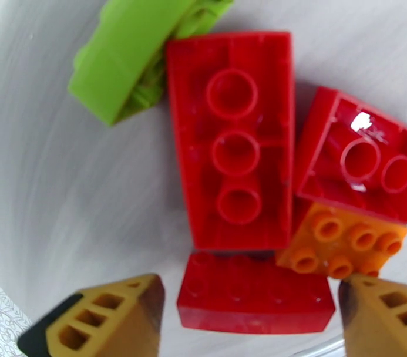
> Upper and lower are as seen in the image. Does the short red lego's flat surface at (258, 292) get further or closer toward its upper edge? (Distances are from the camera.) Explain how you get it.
Normal (right, down, forward): (-0.09, -0.77, -0.63)
Result: Further.
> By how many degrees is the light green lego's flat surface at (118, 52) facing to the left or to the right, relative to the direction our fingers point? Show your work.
Normal (right, down, forward): (-0.17, 0.43, -0.89)
Fingers: (0.15, -0.49, 0.86)
Result: Left by 1°.
